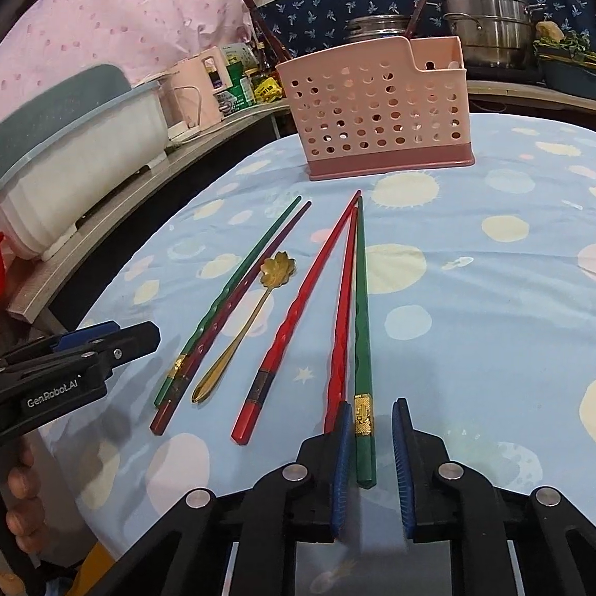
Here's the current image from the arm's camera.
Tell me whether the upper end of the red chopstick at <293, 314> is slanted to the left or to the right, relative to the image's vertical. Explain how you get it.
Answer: Ends: upper <359, 190>; lower <237, 443>
Result: To the right
